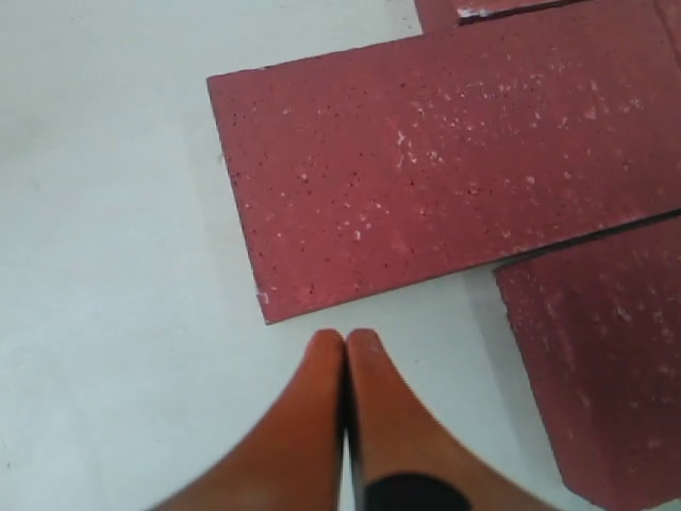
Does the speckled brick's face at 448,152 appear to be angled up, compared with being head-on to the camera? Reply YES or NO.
YES

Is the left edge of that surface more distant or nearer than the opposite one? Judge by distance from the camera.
nearer

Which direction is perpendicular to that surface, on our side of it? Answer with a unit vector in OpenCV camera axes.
x=0.09, y=-0.15, z=-0.98

